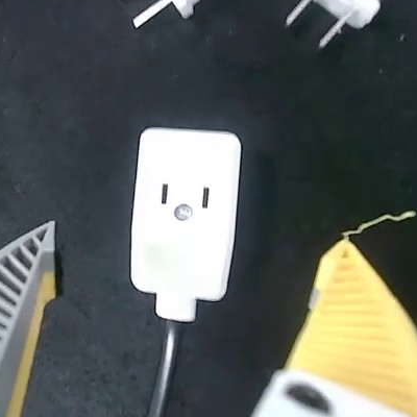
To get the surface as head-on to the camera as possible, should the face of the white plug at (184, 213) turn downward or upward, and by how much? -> 0°.
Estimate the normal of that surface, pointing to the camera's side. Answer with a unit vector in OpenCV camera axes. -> [0.01, -0.01, -1.00]
